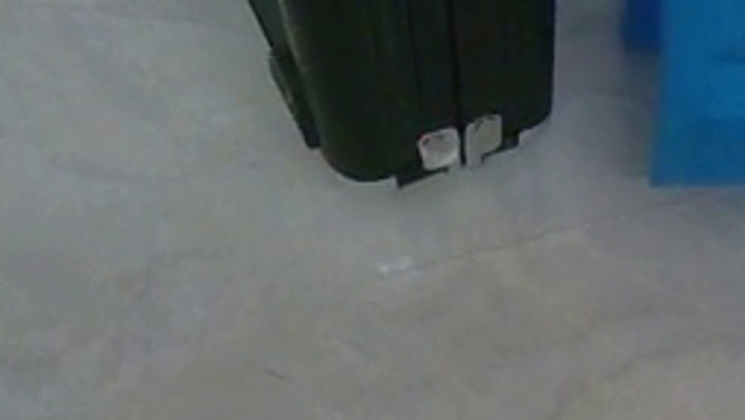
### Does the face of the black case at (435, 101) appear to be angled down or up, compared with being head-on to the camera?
down

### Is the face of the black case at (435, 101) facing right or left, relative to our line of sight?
right

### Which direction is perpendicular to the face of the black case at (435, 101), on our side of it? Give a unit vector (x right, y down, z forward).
(0.33, 0.78, -0.53)

